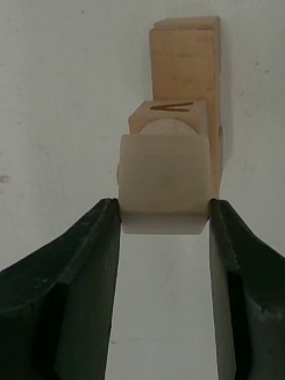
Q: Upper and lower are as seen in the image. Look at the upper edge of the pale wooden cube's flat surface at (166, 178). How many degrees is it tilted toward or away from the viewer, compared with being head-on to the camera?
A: 22 degrees away from the viewer.
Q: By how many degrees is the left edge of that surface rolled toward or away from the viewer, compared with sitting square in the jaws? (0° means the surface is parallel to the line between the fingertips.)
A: 2 degrees toward the viewer.
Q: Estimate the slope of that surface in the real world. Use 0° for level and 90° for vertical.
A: 47 degrees.
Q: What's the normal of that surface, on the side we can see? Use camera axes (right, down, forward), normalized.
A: x=-0.04, y=-0.35, z=-0.94
